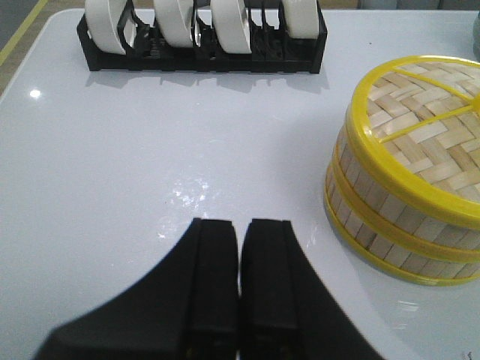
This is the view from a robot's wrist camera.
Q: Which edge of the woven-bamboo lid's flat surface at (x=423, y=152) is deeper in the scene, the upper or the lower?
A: Upper
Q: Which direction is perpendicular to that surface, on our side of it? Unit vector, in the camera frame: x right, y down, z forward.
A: (-0.18, -0.44, -0.88)
